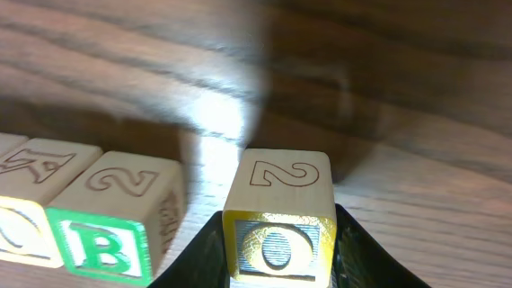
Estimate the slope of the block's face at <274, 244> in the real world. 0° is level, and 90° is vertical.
8°
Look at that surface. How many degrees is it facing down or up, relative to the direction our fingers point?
up by 6°
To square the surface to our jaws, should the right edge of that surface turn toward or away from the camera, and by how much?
turn it away from the camera by 6°
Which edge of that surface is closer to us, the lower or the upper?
the upper edge
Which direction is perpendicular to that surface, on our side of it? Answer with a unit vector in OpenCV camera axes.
(-0.16, 0.38, -0.91)
